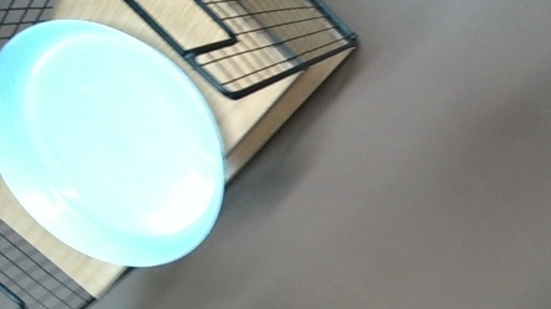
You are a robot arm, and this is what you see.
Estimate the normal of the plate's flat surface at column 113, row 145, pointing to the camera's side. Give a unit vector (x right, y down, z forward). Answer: (-0.37, 0.36, -0.86)
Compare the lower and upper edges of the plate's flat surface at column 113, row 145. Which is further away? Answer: the lower edge
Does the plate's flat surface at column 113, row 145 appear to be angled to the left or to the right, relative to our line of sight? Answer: left
